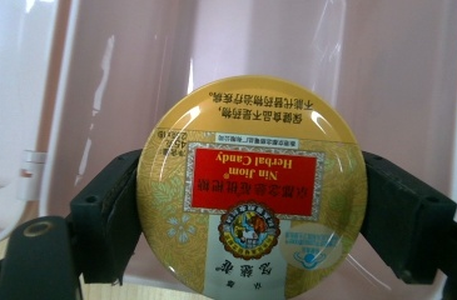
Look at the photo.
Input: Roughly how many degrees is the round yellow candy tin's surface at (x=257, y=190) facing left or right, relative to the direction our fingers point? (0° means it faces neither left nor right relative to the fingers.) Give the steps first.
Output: Normal (right, down, forward): x=0.02, y=0.01, z=-1.00
Fingers: x=-0.04, y=-0.30, z=0.95
Result: left by 2°
